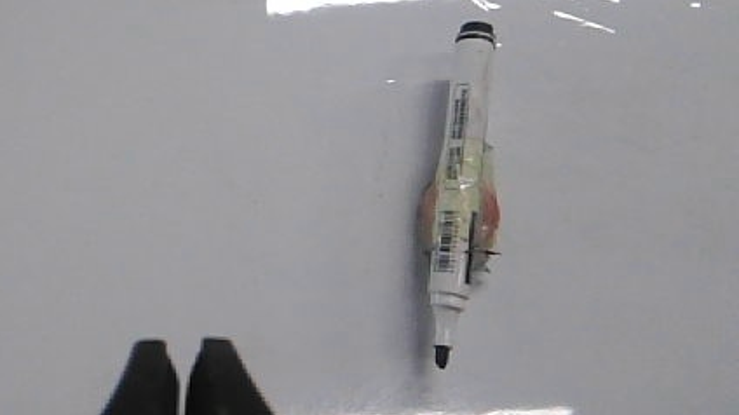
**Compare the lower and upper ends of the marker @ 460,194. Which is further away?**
upper

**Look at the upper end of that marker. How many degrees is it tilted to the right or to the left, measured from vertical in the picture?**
right by 6°

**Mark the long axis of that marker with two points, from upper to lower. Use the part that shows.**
477,23 and 443,367

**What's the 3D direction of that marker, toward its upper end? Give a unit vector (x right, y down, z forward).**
(0.12, -0.96, 0.23)

